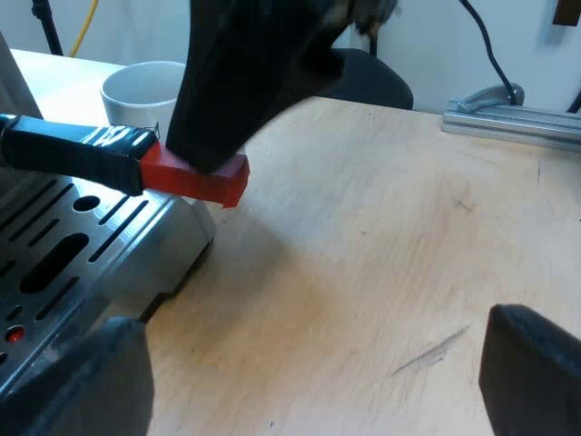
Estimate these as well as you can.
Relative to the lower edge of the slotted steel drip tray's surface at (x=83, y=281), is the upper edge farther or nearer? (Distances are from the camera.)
Farther
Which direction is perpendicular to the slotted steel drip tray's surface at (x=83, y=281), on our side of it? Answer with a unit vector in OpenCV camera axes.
x=-0.03, y=-0.77, z=-0.64
